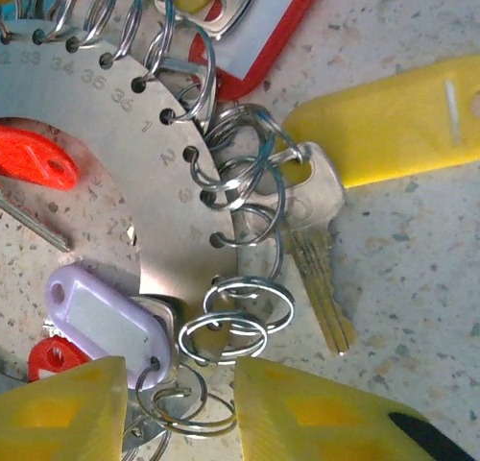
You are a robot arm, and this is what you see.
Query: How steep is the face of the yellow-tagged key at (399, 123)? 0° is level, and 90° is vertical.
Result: 0°
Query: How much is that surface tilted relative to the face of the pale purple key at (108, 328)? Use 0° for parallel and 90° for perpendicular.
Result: 4°
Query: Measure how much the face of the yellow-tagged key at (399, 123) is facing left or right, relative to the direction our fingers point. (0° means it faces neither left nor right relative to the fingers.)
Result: left by 21°
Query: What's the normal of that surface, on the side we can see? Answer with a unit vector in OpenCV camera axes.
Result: x=-0.18, y=0.12, z=-0.98
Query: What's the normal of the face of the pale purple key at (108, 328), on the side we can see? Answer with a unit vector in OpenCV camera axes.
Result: x=-0.23, y=0.07, z=-0.97
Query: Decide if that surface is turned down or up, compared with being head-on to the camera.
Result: down
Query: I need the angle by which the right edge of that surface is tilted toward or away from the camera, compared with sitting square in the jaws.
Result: toward by 23°
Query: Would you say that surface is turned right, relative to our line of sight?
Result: no
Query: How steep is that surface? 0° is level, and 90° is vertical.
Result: 4°
